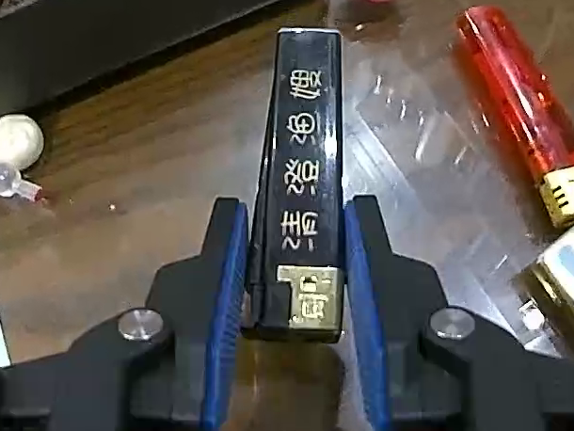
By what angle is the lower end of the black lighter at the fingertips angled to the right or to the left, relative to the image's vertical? 4 degrees to the left
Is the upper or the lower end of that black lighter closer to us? The lower end
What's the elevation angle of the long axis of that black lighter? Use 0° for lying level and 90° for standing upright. 2 degrees
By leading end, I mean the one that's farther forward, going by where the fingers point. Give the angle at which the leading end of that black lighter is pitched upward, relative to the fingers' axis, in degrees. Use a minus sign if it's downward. 37
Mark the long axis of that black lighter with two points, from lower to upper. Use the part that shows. column 287, row 339 and column 311, row 28
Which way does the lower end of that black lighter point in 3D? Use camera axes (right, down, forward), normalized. x=-0.08, y=0.92, z=-0.38
